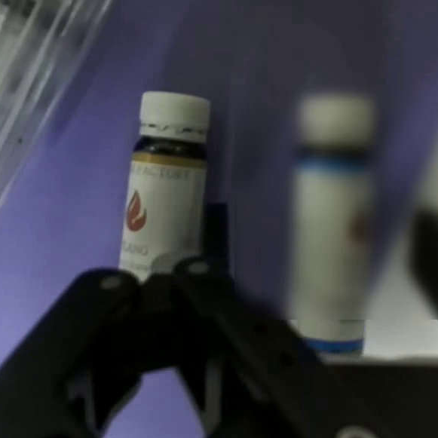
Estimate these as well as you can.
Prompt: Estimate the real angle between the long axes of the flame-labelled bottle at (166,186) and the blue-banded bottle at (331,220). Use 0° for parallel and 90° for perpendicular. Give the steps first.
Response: Ends: upper (177,93); lower (155,281)
Axis, lower to upper (right, down, forward): (0.11, -0.99, 0.04)
Other ends: upper (337,92); lower (325,352)
Other axis, lower to upper: (0.05, -1.00, -0.07)
Result: 7 degrees.

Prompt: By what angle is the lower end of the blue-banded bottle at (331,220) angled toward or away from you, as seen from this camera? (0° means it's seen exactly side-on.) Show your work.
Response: Ends: lower (325,352); upper (337,92)
Axis, upper to lower (right, down, forward): (-0.05, 1.00, 0.07)
Result: 4 degrees away.

